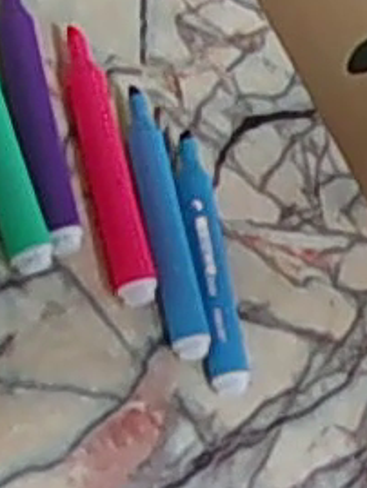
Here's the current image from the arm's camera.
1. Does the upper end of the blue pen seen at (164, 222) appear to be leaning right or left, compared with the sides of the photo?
left
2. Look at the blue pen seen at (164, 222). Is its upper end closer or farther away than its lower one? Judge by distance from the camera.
farther away
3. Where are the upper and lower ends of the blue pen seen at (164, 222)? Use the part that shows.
(135, 87) and (195, 358)
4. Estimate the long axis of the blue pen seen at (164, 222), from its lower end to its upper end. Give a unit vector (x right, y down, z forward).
x=-0.22, y=-0.91, z=0.36
